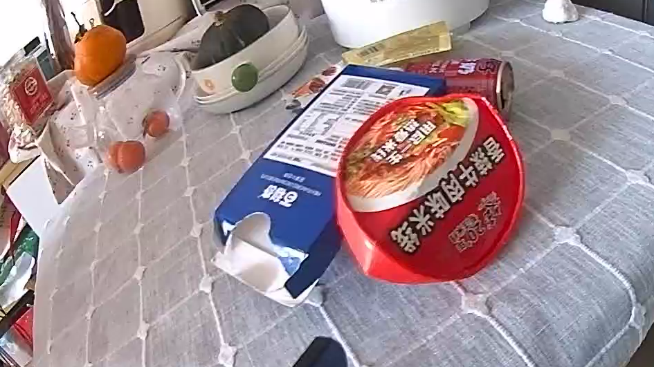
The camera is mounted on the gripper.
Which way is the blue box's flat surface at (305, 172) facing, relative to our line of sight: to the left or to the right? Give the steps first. Normal (right, down, forward): (-0.35, -0.68, -0.65)
Result: To the left
